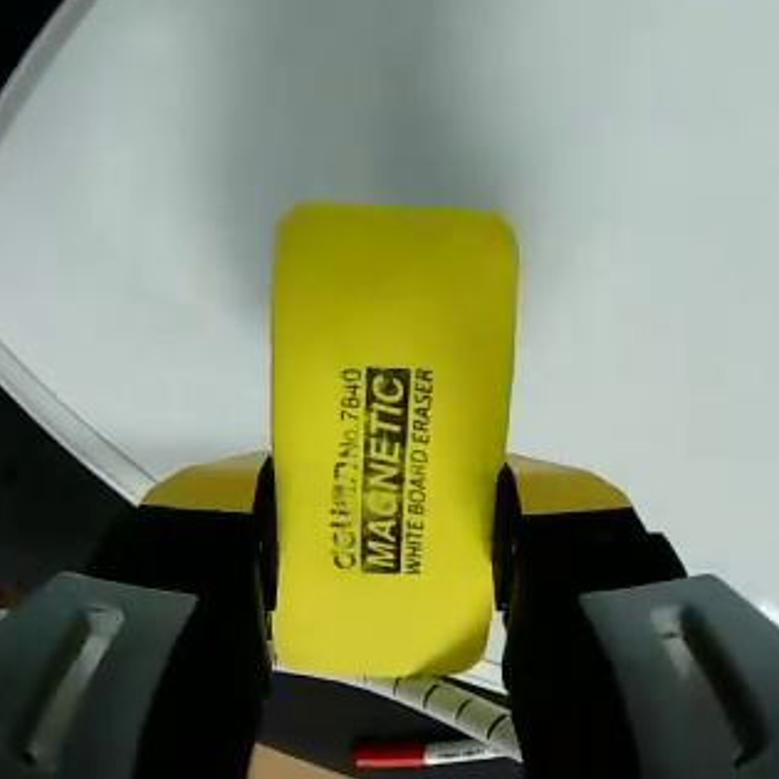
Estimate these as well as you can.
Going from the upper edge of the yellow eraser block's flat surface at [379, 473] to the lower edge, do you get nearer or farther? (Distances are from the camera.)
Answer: Farther
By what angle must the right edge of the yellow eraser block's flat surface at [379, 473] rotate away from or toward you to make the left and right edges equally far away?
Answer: Turn it toward me by 1°
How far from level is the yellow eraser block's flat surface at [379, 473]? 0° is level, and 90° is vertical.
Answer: 6°
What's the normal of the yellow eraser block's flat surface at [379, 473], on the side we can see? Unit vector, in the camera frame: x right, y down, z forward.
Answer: (0.04, 0.18, -0.98)
